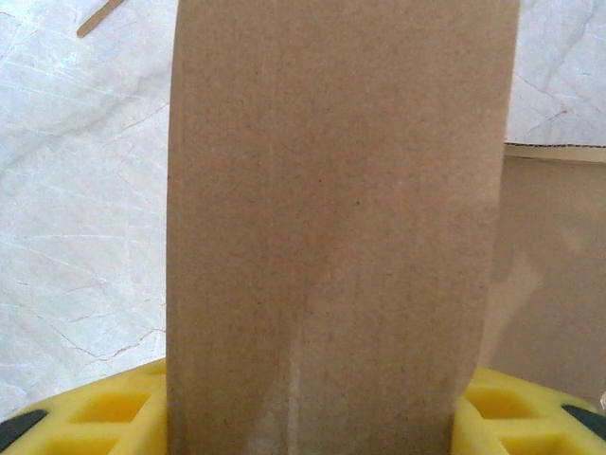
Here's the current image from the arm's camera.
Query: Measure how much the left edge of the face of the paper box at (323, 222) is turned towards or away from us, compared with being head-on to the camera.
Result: 1 degree away from us.
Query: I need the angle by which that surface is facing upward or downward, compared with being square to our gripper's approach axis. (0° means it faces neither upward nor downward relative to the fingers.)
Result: 20 degrees upward.
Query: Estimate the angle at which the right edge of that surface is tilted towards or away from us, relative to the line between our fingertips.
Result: 5 degrees towards us.
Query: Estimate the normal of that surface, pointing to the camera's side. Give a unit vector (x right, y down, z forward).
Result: x=-0.07, y=0.11, z=-0.99
